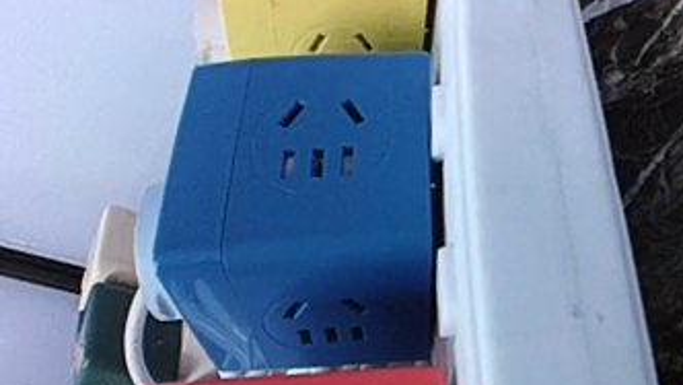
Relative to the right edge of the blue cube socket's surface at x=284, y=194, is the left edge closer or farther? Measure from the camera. Farther.
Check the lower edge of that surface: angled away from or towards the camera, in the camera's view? Towards.
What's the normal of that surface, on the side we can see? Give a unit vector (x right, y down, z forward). [-0.09, -0.56, -0.83]
